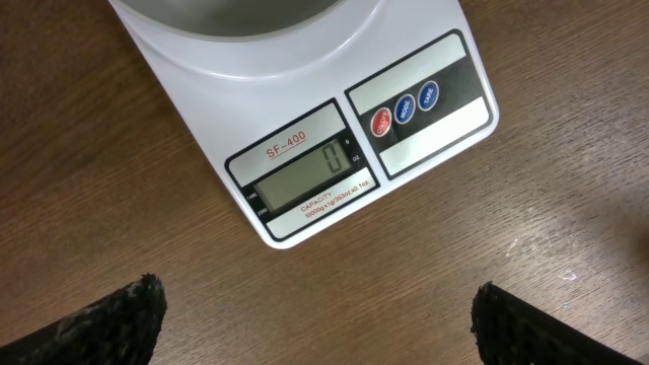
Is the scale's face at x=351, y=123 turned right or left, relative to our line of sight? Right.
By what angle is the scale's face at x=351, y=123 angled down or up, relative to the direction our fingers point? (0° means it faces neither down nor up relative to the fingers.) Up by 12 degrees.
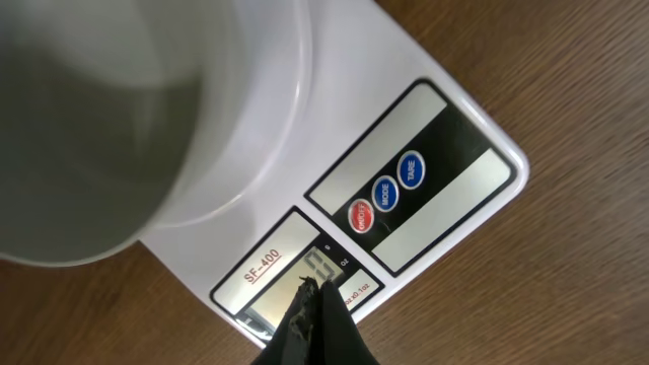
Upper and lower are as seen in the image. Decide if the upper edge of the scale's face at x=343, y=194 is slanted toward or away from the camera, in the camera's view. Toward.
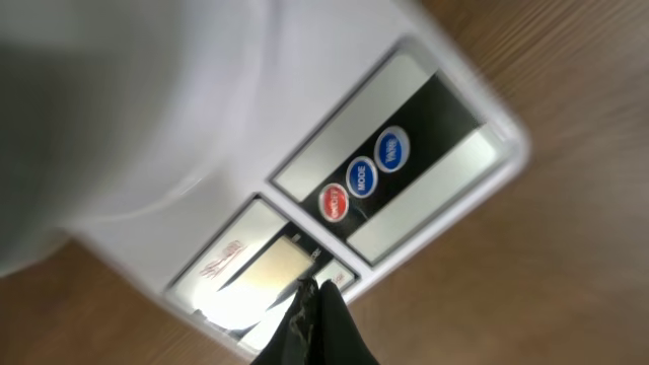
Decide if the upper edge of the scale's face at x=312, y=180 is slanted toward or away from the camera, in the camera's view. Toward.
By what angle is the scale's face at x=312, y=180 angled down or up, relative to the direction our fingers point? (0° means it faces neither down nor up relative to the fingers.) Up by 3 degrees.
